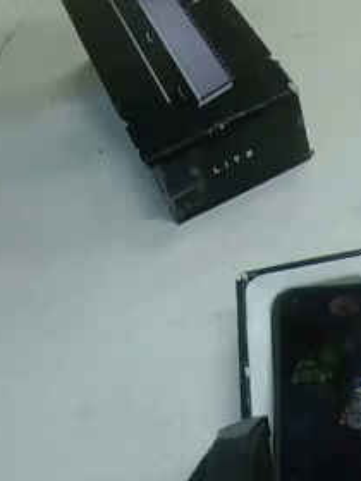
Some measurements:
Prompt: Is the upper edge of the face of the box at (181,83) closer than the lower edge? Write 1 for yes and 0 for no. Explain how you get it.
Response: Normal (right, down, forward): [-0.39, -0.62, -0.68]
Result: 0

